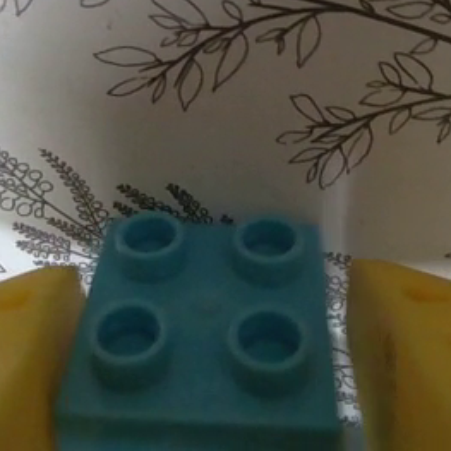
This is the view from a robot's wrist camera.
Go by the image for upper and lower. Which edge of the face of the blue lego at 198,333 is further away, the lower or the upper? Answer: The upper edge.
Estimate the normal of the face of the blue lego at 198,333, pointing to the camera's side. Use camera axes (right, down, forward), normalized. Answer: (0.02, -0.72, -0.69)
